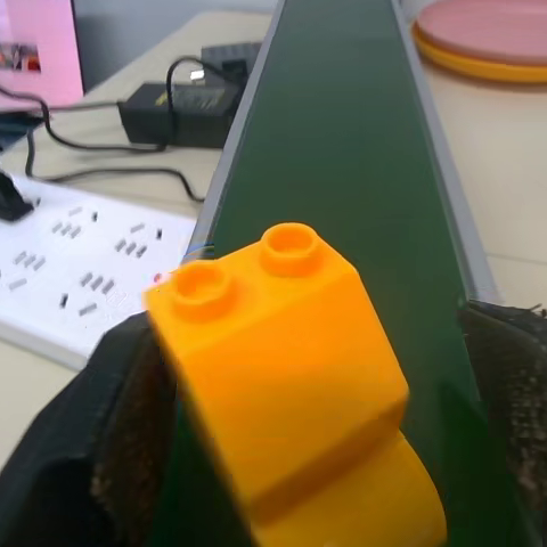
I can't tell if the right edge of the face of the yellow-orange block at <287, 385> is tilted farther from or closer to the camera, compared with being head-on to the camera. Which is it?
farther
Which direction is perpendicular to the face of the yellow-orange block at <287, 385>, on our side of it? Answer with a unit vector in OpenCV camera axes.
[0.23, -0.21, -0.95]
